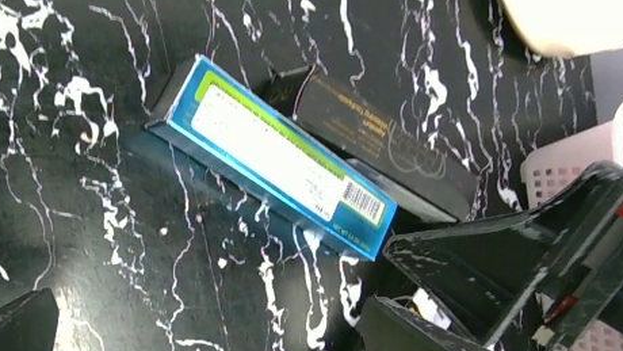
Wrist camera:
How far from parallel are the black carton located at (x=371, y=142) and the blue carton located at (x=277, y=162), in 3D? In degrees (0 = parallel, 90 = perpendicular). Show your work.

Ends: left (x=277, y=72); right (x=468, y=215)
Axis, right to left (right, down, forward): (-0.70, -0.47, -0.54)
Other ends: right (x=387, y=242); left (x=168, y=82)
Other axis, left to right: (0.69, 0.53, 0.49)
Result: 4°

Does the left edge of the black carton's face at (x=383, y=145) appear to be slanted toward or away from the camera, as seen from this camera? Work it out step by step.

Normal (right, down, forward): (0.61, -0.07, -0.79)
Result: Toward the camera

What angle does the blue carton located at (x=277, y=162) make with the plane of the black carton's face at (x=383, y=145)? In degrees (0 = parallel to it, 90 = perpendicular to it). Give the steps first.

Ends: right (x=387, y=242); left (x=168, y=82)
Axis, left to right (right, down, forward): (0.69, 0.53, 0.49)
Other normal: (0.61, -0.07, -0.79)
Result: 0°

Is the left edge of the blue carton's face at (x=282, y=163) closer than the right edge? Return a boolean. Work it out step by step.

Normal (right, down, forward): (0.61, -0.06, -0.79)
Result: True

